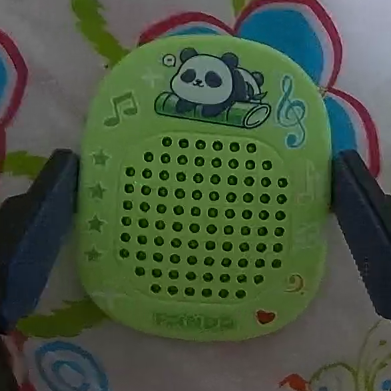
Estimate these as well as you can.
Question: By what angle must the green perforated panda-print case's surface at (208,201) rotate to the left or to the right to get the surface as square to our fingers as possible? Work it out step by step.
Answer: Normal (right, down, forward): [0.00, 0.05, -1.00]
Fingers: [0.02, -0.57, 0.82]
Result: Turn it left by 2 degrees

